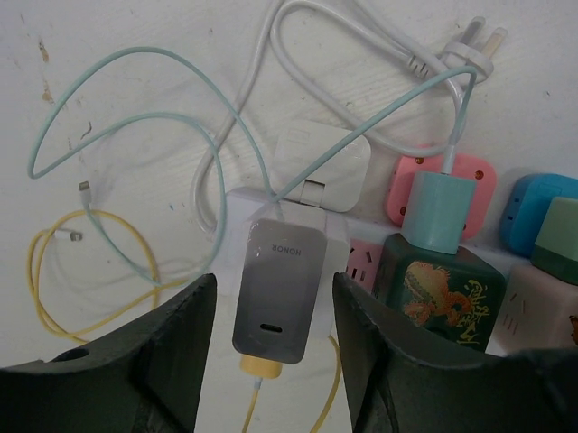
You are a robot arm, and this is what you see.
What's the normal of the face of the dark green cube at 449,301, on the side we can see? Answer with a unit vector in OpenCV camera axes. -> (-0.15, 0.15, -0.98)
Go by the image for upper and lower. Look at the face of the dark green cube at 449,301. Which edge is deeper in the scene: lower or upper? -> Lower.
